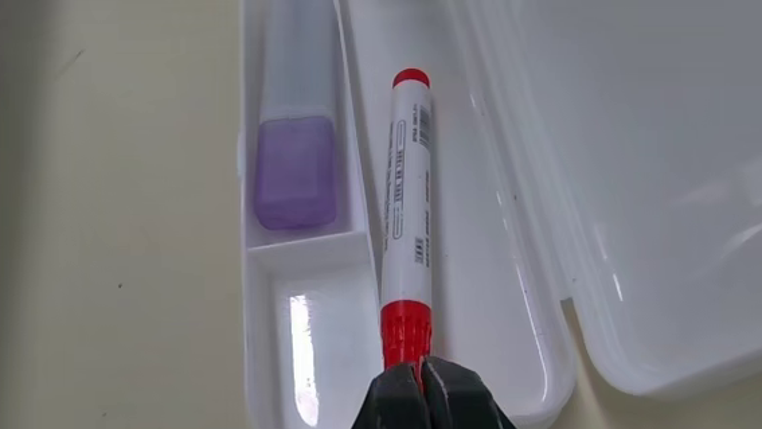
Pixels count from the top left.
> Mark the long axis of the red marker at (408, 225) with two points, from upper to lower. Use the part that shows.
(410, 69) and (405, 368)
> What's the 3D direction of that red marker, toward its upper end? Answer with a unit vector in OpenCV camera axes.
[0.03, -0.78, 0.63]
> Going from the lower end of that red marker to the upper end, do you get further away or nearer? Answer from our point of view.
Further away
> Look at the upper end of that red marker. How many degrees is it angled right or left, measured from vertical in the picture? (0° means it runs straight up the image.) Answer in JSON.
{"direction": "right", "degrees": 1}
